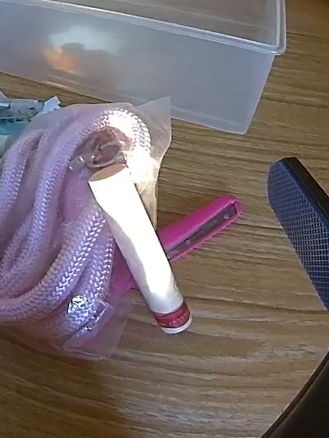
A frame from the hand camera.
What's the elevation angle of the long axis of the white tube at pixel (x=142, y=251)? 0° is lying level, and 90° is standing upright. 44 degrees.
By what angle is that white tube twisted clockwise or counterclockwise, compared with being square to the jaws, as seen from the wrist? Counterclockwise by 23 degrees.
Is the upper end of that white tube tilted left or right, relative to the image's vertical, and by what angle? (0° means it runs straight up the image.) Left by 23 degrees.
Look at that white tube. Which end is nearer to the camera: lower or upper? The upper end.
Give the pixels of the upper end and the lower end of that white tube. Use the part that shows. (x=107, y=167) and (x=178, y=332)
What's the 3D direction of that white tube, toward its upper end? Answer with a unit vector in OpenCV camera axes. [-0.34, -0.86, -0.37]
